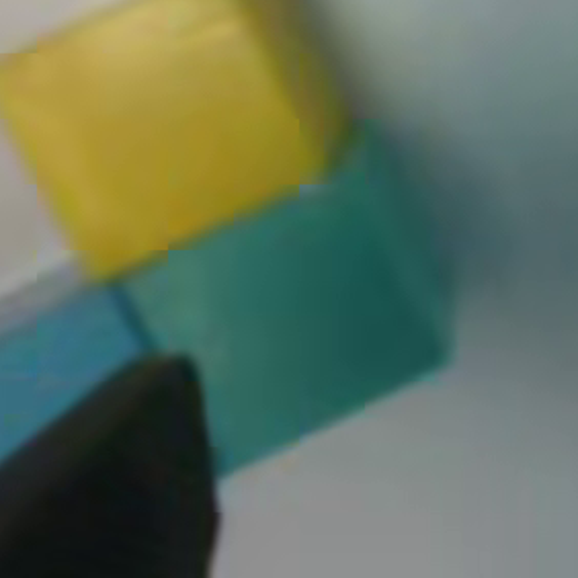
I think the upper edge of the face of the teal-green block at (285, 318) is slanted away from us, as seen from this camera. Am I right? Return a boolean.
False
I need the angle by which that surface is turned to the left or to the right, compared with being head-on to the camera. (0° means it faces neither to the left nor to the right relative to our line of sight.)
Left by 6°
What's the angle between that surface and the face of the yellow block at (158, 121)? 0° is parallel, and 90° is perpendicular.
3°
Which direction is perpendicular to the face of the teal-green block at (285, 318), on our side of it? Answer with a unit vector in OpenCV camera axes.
x=-0.09, y=0.27, z=-0.96
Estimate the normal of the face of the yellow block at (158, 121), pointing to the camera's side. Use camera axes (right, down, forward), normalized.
x=-0.12, y=0.31, z=-0.94
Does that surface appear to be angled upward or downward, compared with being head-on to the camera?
Down
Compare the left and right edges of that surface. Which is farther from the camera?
Left
